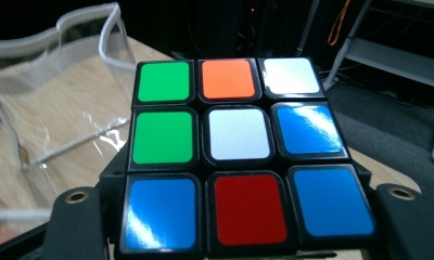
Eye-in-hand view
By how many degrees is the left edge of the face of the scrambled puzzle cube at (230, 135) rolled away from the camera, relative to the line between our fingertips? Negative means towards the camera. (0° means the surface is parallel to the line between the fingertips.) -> 1
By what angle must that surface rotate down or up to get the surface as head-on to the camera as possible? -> turn it 31° down
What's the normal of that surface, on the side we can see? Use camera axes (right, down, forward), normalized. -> x=0.04, y=-0.53, z=-0.84
